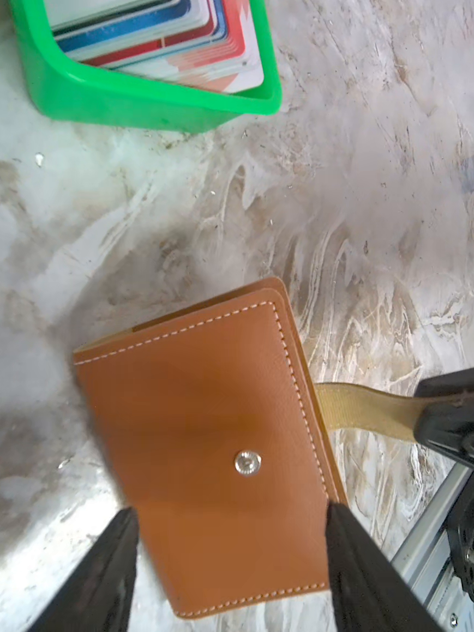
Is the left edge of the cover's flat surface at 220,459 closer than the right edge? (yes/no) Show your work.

Normal (right, down, forward): x=-0.09, y=0.21, z=-0.97
Result: No

